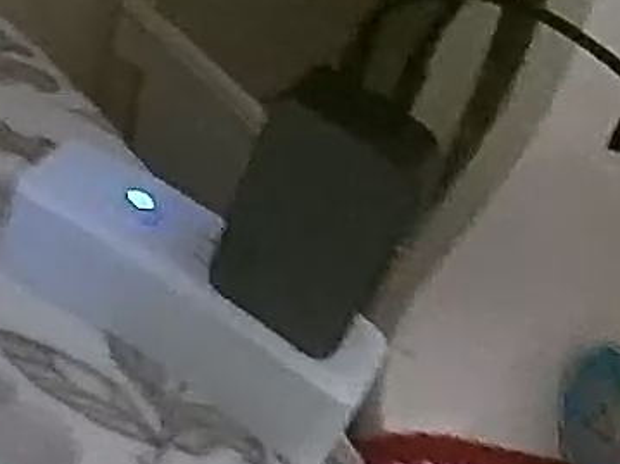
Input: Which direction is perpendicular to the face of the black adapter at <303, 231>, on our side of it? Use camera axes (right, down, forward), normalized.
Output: [-0.29, 0.37, -0.88]
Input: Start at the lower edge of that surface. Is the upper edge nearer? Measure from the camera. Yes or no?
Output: yes
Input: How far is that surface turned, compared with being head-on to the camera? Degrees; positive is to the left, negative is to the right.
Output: 18
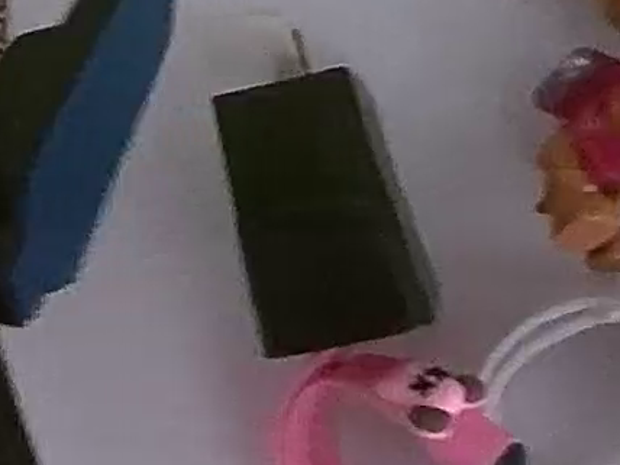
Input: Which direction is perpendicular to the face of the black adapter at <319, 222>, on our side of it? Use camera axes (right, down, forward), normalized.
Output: [-0.20, 0.05, -0.98]
